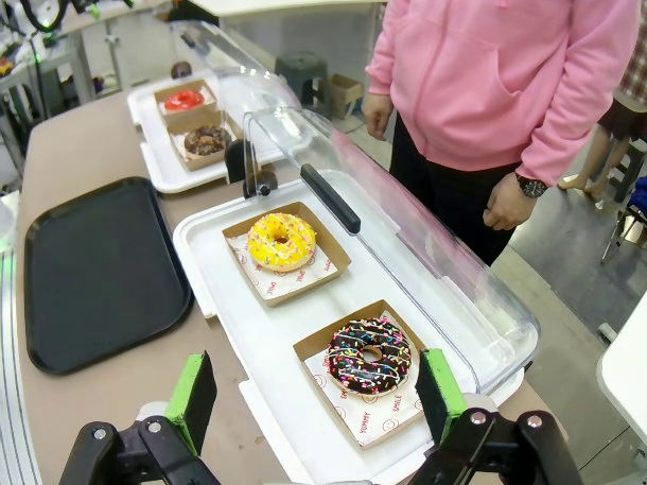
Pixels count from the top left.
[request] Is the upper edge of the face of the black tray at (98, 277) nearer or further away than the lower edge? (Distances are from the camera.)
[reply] further away
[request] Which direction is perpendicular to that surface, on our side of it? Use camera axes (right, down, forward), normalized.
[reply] x=0.02, y=-0.67, z=-0.74
